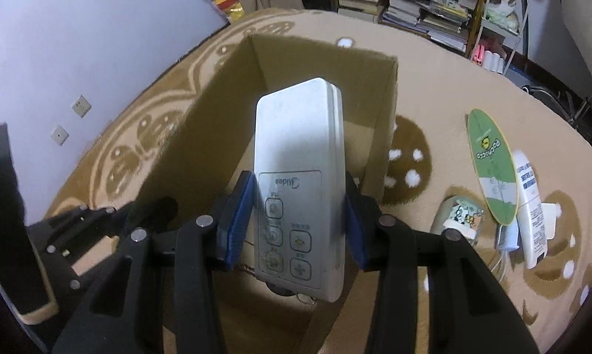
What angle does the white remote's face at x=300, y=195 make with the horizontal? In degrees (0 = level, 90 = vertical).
32°

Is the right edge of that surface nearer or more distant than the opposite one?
Nearer

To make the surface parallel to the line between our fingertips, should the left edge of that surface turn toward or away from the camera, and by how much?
Turn it toward the camera by 36°

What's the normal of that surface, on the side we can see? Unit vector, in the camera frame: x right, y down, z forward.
x=-0.58, y=-0.03, z=-0.81

